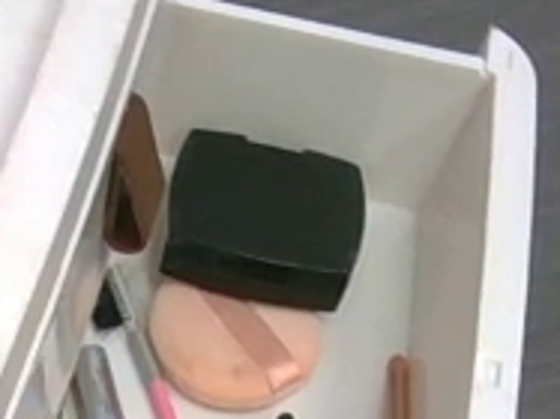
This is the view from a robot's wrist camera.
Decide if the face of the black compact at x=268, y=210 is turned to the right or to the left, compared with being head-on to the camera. right
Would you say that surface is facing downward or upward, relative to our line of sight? up
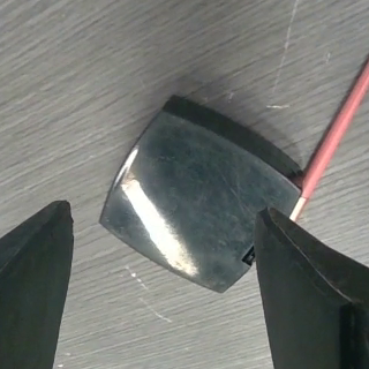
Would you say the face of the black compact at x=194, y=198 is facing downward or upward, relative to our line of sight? down
